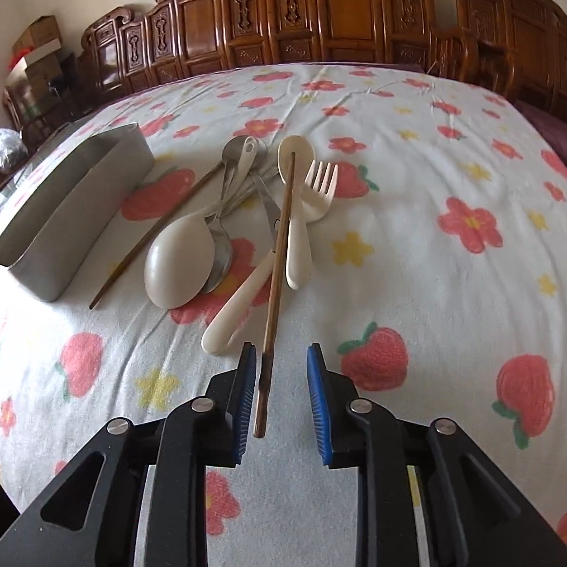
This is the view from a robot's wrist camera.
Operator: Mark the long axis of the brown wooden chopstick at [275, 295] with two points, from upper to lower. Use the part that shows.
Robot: [293, 152] and [257, 438]
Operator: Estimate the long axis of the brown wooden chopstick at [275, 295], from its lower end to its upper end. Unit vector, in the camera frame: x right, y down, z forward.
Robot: [0.10, -0.86, 0.50]
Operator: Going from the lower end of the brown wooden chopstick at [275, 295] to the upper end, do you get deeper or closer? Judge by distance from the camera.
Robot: deeper
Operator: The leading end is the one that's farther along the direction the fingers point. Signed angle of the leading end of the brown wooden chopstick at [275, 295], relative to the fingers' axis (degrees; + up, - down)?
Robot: 45
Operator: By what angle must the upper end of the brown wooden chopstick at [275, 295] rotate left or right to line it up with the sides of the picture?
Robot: turn it 7° left
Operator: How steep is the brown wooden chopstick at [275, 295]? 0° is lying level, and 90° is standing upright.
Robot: 3°
